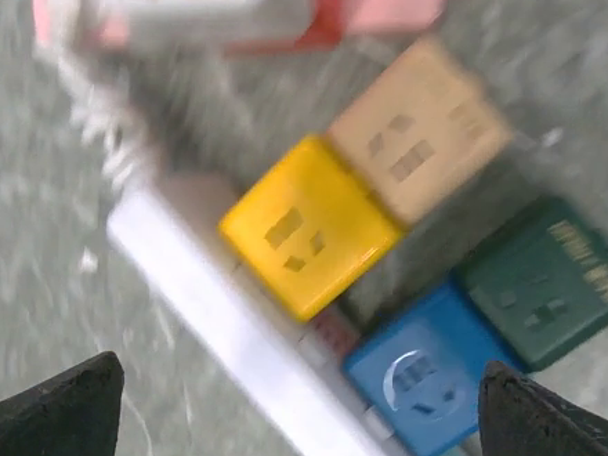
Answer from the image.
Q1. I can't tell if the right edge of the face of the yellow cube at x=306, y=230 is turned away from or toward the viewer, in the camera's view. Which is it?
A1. Toward.

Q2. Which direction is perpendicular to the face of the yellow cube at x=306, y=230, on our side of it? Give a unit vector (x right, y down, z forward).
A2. [-0.26, 0.07, -0.96]

